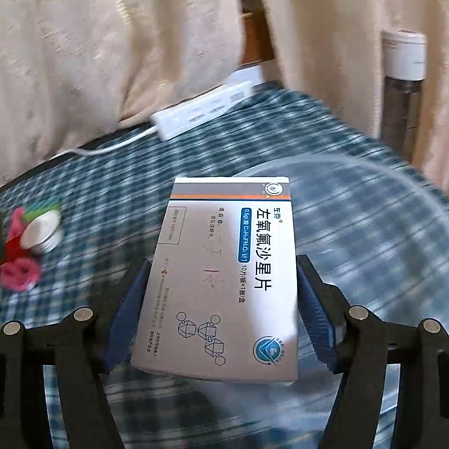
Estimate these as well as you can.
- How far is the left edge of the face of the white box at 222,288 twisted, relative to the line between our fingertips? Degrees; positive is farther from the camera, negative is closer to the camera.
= 5
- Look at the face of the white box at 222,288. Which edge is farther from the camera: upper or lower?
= Upper
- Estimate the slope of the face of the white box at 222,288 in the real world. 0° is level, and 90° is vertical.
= 11°
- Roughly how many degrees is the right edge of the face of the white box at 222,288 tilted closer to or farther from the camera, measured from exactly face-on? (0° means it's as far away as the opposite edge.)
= Closer by 6°
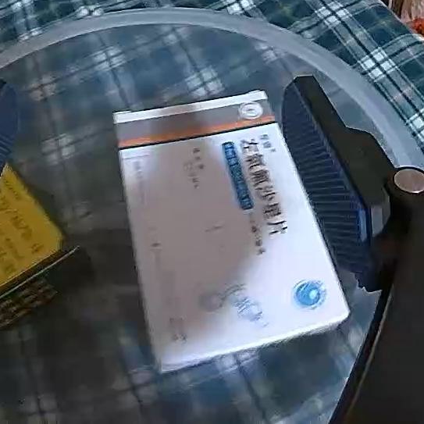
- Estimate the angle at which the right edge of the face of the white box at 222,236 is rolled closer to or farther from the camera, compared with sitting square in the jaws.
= Closer by 3°
